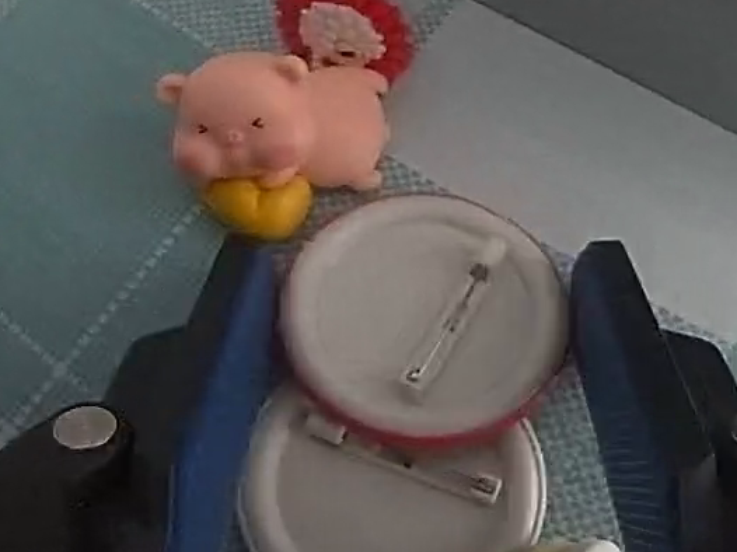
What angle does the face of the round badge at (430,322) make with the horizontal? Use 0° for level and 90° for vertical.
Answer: 8°
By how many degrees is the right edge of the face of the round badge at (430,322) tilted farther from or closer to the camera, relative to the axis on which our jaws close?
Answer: 0°
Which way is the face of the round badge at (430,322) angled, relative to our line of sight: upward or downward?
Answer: upward
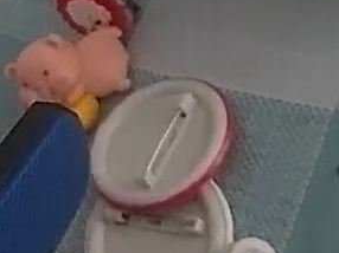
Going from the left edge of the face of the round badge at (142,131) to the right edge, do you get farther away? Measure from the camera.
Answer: no
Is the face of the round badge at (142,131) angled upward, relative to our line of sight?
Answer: yes
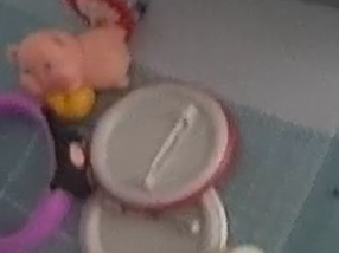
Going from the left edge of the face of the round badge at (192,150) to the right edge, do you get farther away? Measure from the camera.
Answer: no
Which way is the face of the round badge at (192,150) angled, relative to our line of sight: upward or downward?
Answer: upward
